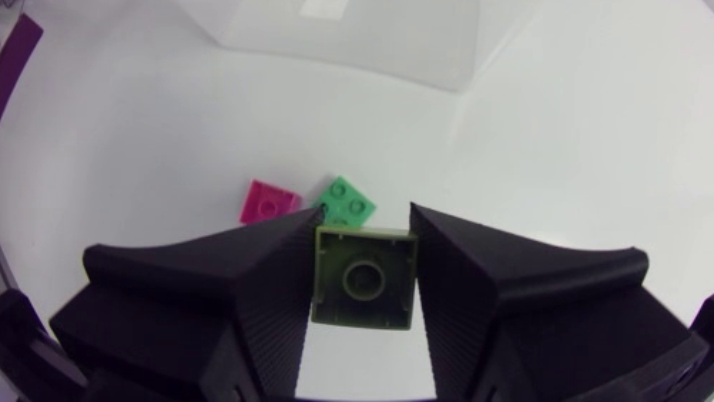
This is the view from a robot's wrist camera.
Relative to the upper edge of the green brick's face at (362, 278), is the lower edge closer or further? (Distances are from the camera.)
further
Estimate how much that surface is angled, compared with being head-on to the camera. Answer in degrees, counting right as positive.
-6
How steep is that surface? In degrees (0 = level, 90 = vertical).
15°
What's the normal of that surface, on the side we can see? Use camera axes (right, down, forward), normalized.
(-0.12, 0.13, -0.98)
